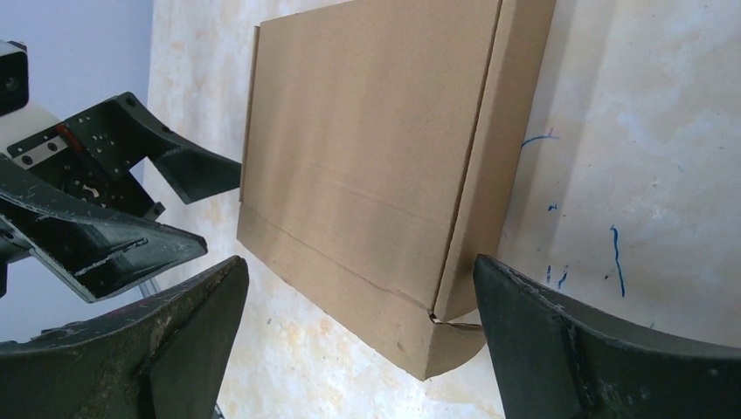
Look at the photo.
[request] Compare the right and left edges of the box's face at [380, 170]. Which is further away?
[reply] The left edge
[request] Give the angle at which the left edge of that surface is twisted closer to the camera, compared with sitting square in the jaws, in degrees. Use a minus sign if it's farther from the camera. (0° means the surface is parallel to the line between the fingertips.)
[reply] -48
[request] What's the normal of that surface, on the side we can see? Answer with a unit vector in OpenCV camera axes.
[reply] [-0.74, 0.00, -0.67]
